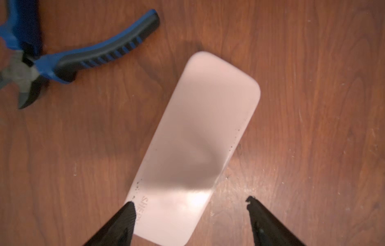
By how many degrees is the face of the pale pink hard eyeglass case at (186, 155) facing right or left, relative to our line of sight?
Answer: 1 degree right
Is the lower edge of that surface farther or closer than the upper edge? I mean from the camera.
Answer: farther
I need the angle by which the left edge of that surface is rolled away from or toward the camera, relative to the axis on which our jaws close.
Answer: 4 degrees toward the camera
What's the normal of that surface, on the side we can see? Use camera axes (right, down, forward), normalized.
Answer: [0.05, 0.09, -0.99]
